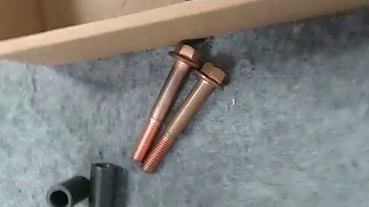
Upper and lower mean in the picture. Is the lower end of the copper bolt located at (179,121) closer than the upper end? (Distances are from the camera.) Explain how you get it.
Ends: lower (145,171); upper (217,67)
Axis, upper to lower (right, down, forward): x=-0.55, y=0.82, z=0.15
Result: No
